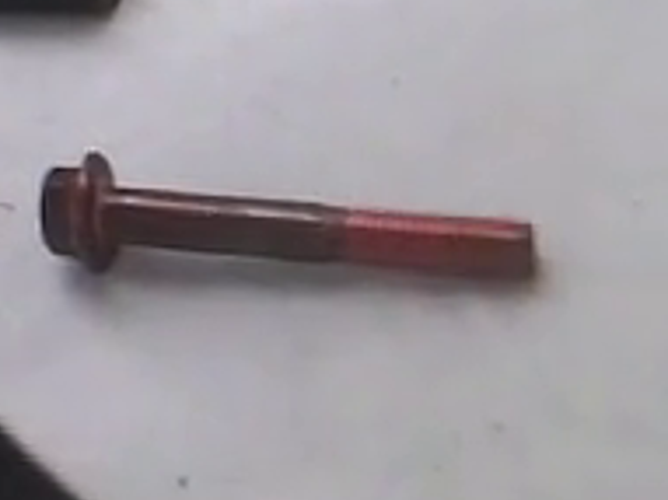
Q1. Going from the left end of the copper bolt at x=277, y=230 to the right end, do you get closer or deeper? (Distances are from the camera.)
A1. closer

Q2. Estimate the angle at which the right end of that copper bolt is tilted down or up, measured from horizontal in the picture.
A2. down by 5 deg

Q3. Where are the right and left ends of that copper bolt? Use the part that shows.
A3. x=536, y=251 and x=43, y=209

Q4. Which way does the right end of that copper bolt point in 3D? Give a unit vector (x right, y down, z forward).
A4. [0.98, 0.04, -0.20]

